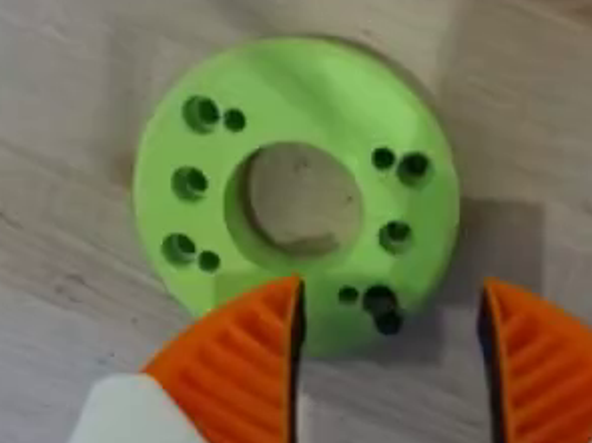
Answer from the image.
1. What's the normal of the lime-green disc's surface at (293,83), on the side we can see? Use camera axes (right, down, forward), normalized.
x=-0.15, y=0.24, z=-0.96
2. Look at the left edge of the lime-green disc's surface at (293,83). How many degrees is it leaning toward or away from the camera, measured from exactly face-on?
9 degrees away from the camera
